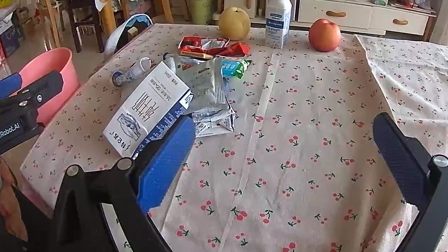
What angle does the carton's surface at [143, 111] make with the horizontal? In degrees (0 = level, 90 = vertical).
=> 40°.
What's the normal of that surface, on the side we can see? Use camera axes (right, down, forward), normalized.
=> x=-0.01, y=-0.04, z=-1.00
